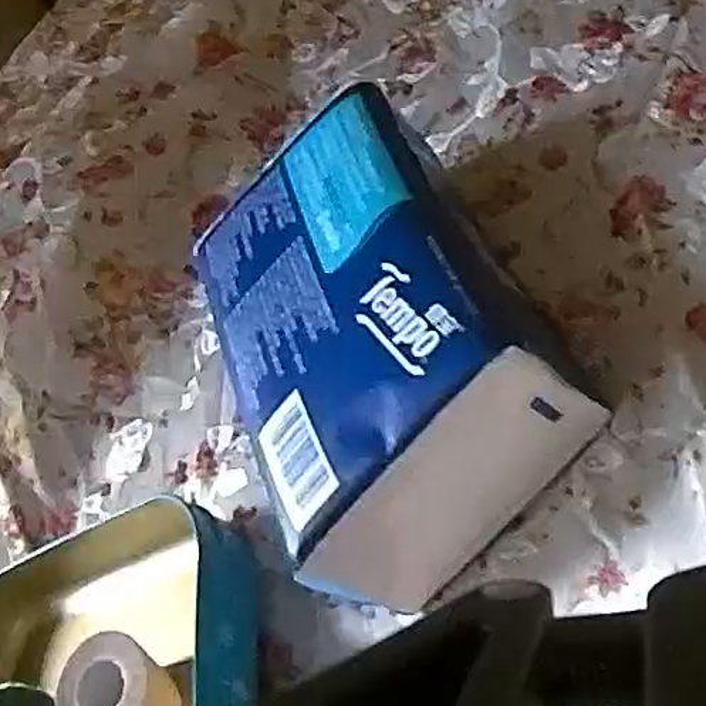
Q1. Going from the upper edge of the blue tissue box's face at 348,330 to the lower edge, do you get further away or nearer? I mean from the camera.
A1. Nearer.

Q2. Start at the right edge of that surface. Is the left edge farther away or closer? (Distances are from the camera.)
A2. Farther away.

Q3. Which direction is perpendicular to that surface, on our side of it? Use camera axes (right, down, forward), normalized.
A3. (-0.64, -0.43, -0.63)

